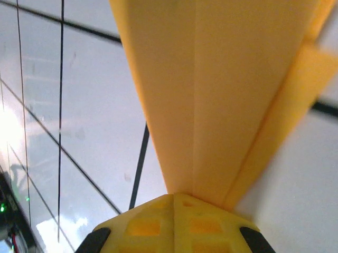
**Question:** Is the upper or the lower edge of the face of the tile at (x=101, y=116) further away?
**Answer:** Lower

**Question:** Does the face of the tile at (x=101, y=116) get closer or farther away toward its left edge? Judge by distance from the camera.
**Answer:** Farther away

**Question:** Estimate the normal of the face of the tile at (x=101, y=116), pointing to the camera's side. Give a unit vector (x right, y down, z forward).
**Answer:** x=-0.66, y=0.15, z=-0.73

